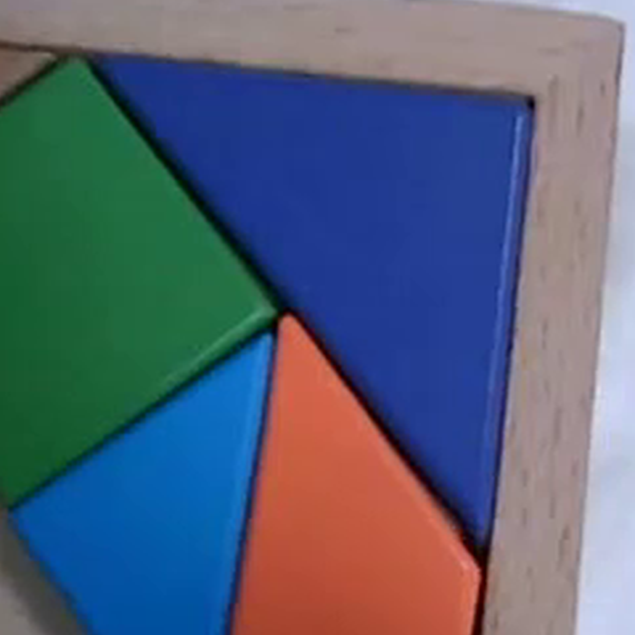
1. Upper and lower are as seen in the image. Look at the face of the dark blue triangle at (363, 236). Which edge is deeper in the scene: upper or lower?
Upper
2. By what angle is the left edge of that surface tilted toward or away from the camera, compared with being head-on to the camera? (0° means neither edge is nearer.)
Away by 4°
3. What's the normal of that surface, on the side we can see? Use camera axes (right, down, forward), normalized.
x=-0.11, y=-0.28, z=-0.95
